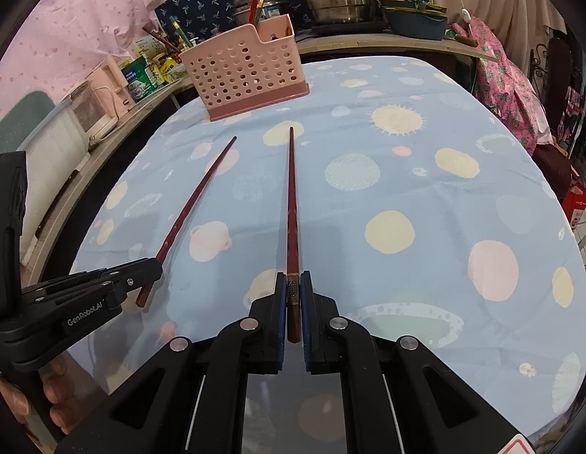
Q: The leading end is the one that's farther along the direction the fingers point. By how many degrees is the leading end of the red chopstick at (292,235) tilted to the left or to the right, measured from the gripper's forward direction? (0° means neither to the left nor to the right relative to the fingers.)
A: 1 degree left.
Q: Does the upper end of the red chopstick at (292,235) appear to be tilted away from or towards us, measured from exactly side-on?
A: Away.
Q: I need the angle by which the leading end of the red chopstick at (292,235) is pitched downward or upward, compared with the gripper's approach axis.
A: 29 degrees up.
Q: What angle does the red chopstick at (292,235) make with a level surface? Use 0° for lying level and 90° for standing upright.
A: 8 degrees.
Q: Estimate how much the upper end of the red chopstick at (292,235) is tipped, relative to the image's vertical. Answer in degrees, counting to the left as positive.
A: 1
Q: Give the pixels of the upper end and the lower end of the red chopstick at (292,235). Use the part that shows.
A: (291,127) and (294,342)
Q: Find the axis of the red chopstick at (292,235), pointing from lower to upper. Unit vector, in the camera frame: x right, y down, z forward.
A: (-0.01, -0.71, 0.71)
